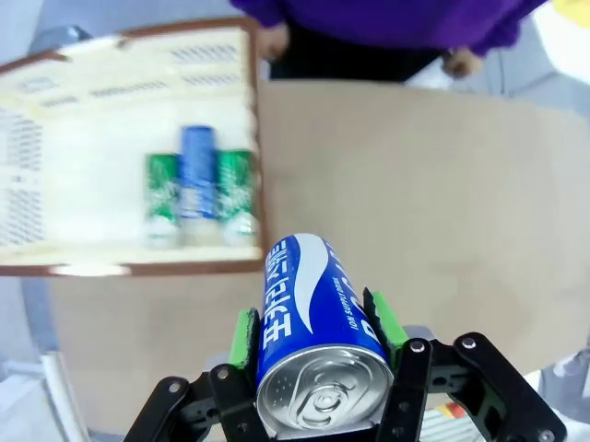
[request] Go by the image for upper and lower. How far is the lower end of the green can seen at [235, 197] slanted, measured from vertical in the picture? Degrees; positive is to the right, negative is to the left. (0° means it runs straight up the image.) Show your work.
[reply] Ends: lower [238, 245]; upper [231, 149]
Result: 4
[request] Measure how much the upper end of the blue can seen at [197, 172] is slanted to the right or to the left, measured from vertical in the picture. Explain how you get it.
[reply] Ends: upper [198, 126]; lower [198, 219]
Result: 0 degrees
